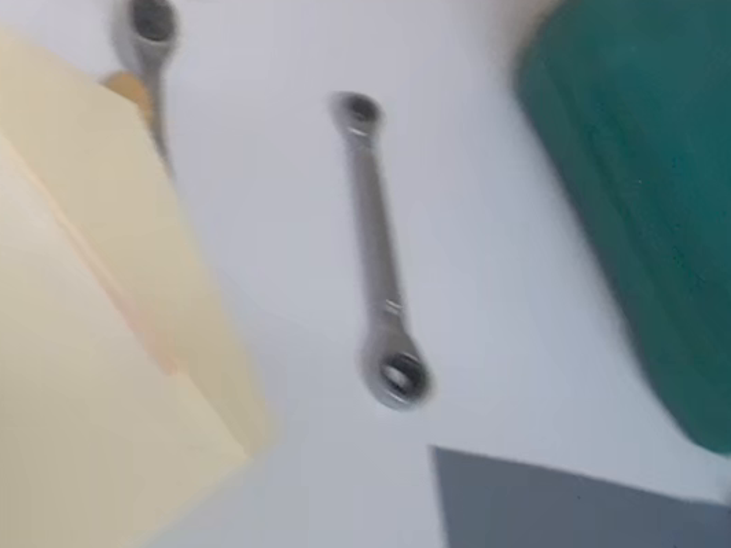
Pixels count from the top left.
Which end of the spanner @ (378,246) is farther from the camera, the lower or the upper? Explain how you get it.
Ends: upper (355,91); lower (401,407)
Axis, lower to upper (right, down, forward): [-0.10, -0.86, 0.50]
Result: Upper
